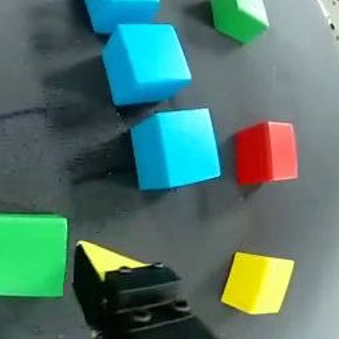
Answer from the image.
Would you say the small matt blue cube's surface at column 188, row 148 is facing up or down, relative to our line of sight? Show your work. Normal (right, down, forward): x=0.51, y=-0.11, z=-0.85
Result: Up
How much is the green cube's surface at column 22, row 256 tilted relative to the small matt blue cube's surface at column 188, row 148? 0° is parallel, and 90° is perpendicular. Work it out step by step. Normal (right, down, forward): x=0.51, y=-0.09, z=-0.85
Other normal: x=0.51, y=-0.11, z=-0.85
Result: 1°
